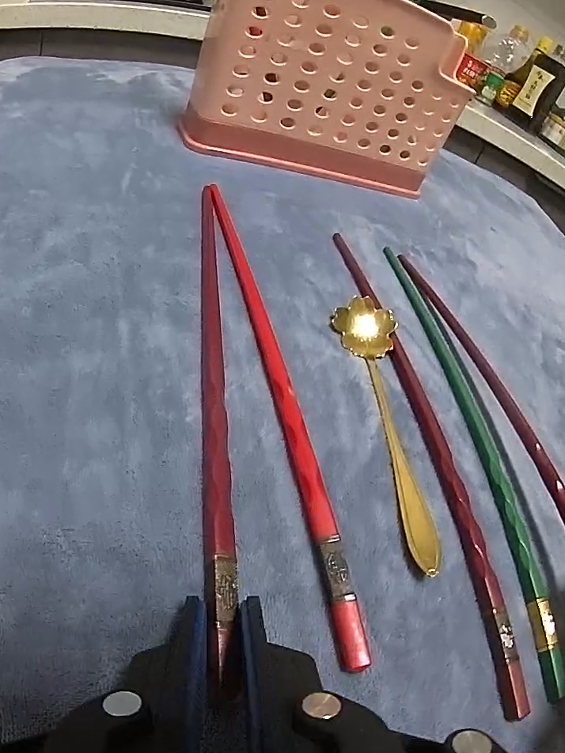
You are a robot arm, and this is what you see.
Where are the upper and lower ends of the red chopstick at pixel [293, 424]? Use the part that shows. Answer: [211, 183] and [359, 671]
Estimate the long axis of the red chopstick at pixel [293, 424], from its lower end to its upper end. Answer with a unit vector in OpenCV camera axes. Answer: x=-0.24, y=-0.77, z=0.60
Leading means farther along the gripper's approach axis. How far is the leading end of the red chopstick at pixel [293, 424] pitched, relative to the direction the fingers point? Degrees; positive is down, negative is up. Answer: -48
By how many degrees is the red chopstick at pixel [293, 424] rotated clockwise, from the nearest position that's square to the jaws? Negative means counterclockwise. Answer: -14
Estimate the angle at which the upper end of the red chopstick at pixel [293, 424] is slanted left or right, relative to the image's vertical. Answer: left by 17°
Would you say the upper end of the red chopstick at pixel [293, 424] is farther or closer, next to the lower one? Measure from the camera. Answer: farther
